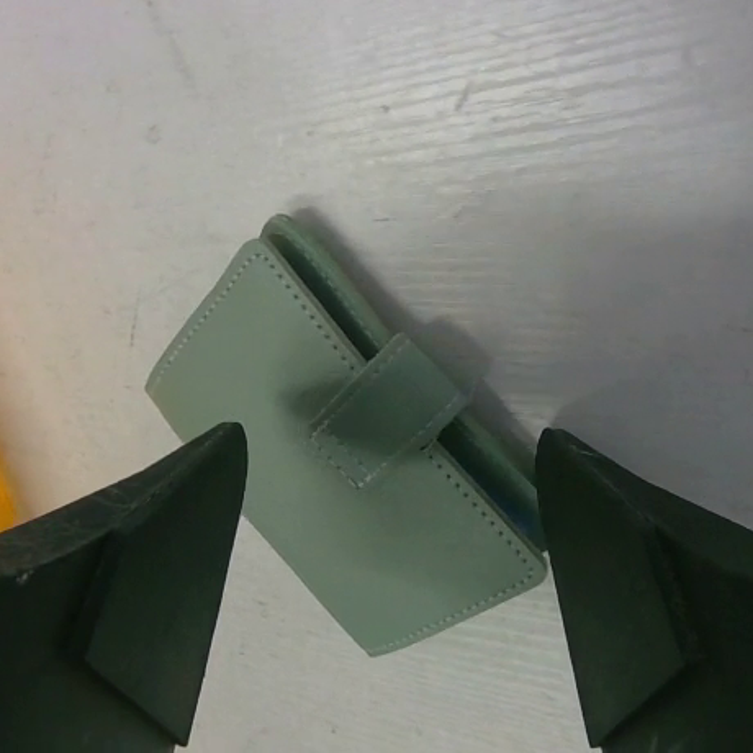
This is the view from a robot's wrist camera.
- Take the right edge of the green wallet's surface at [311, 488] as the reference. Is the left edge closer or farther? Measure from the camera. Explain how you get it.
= Normal (right, down, forward): x=-0.44, y=0.40, z=-0.80
Result: farther
